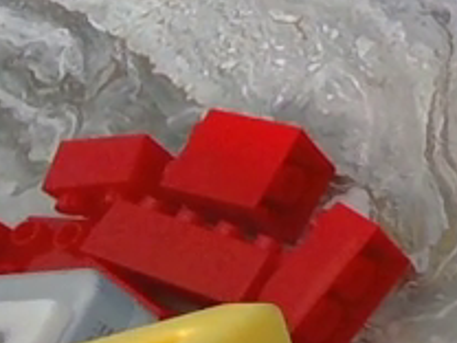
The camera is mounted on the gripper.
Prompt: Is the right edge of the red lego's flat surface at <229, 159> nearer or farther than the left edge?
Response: Nearer.

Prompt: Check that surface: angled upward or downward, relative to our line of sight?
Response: Upward.

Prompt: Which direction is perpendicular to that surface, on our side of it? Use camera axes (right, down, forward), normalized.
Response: x=-0.47, y=-0.44, z=-0.76

